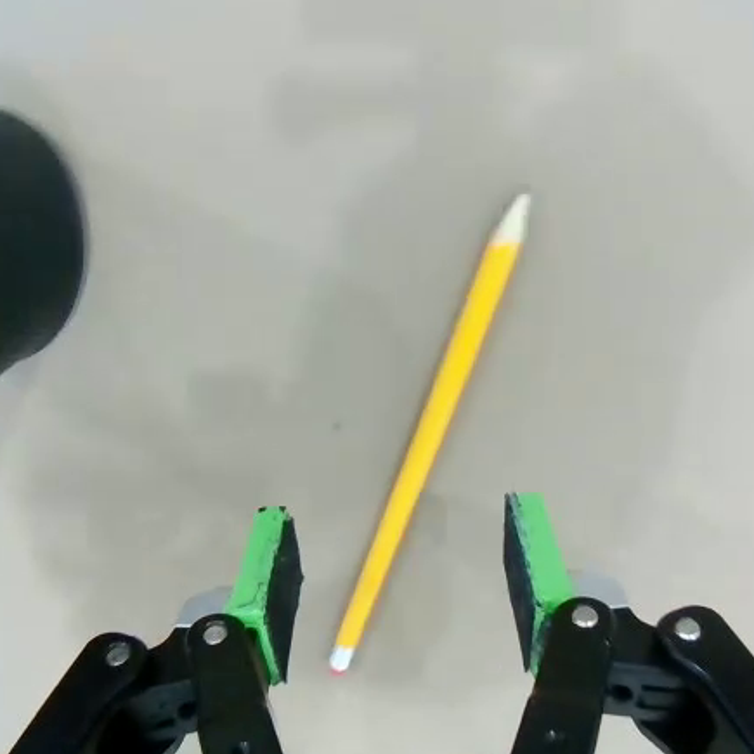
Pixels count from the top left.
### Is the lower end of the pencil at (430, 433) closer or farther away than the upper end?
farther away

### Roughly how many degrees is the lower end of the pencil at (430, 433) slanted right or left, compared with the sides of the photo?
22° left

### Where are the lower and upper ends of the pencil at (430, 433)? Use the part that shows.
(332, 671) and (523, 193)

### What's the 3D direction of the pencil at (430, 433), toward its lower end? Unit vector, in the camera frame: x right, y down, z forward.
[-0.29, 0.87, 0.40]

